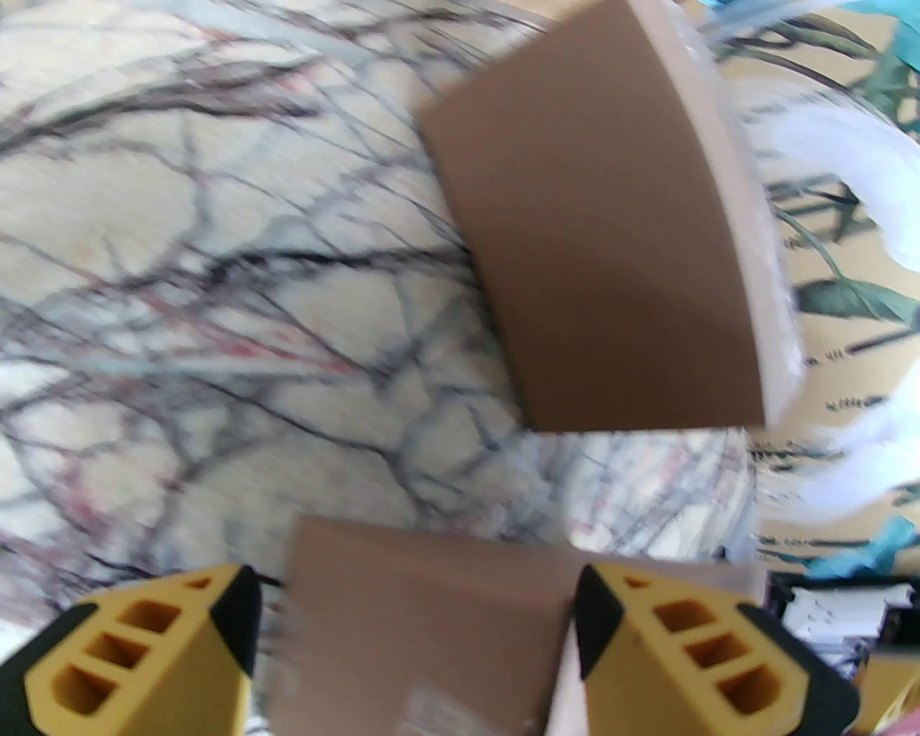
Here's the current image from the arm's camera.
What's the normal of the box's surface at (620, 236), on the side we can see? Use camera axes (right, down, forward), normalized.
[-0.67, 0.38, -0.64]
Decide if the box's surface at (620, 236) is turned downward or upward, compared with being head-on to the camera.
Down.
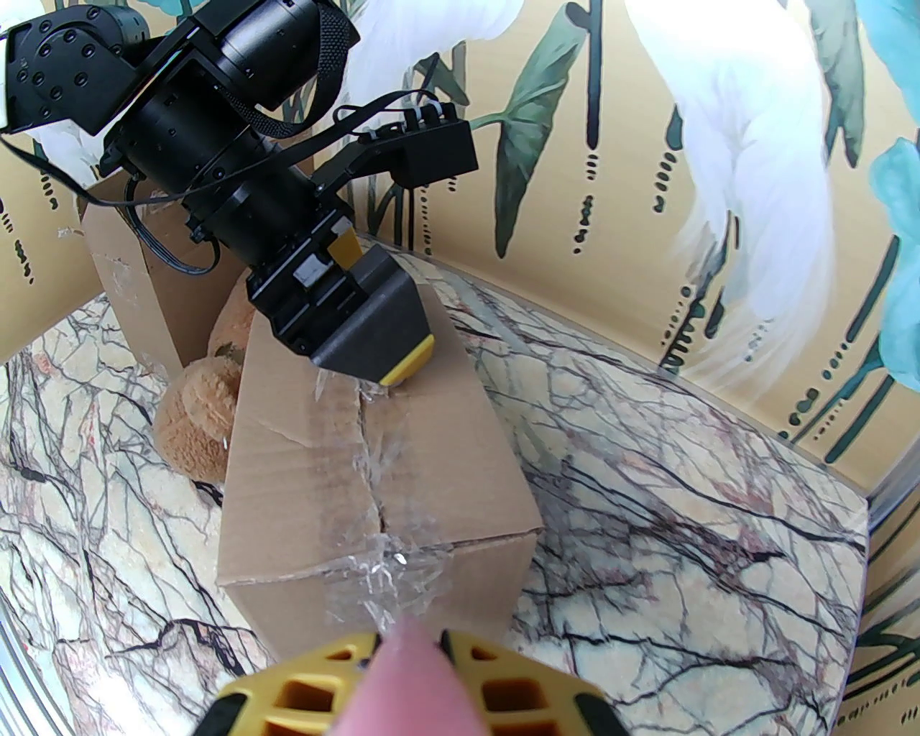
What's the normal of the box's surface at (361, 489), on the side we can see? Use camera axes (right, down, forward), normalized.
[0.05, -0.77, -0.64]
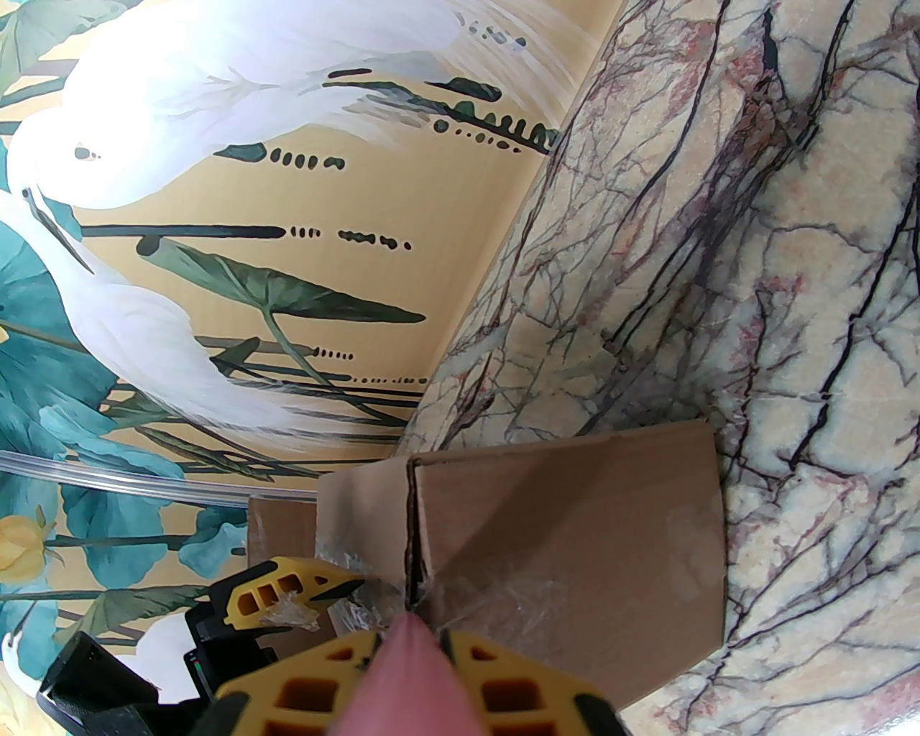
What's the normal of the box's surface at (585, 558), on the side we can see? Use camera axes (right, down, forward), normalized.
[0.43, -0.21, -0.88]
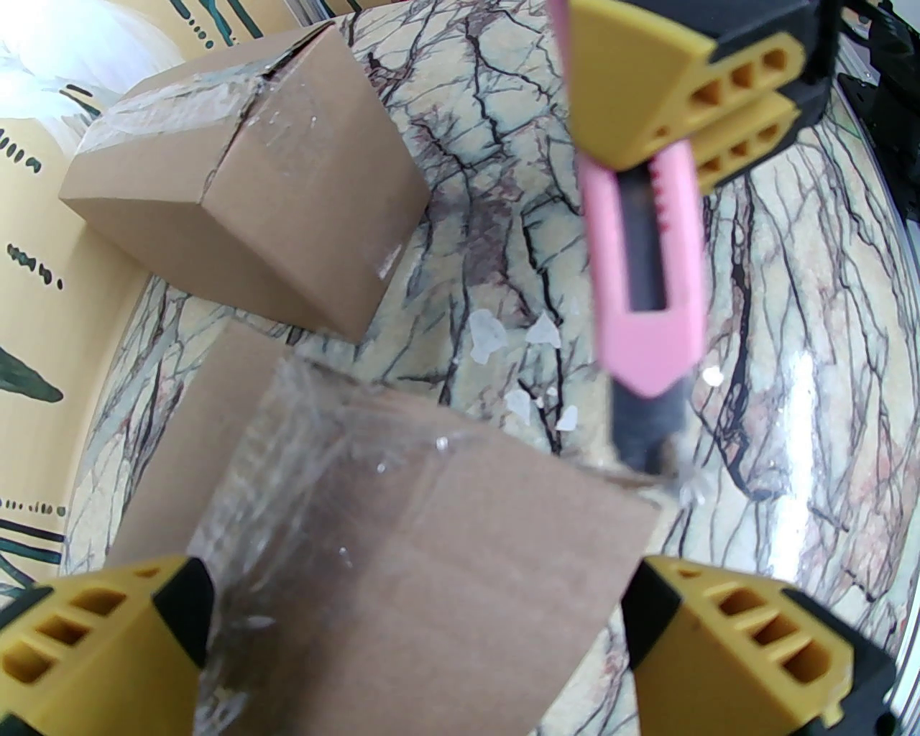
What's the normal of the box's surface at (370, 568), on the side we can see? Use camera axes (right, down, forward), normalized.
[-0.24, -0.40, -0.88]
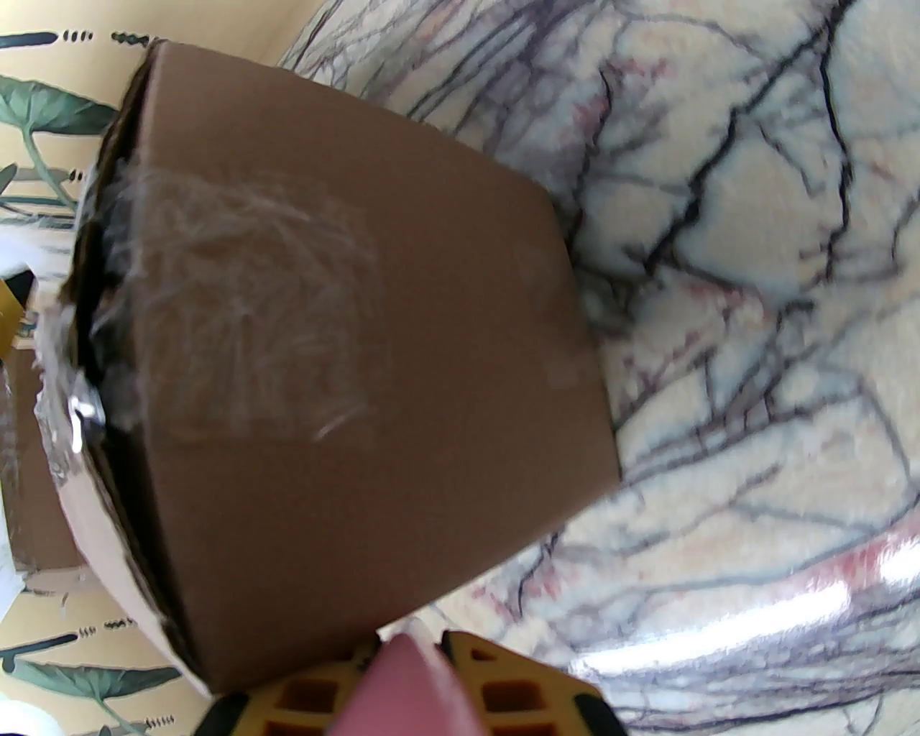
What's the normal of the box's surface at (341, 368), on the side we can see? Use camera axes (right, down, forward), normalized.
[0.76, -0.22, -0.61]
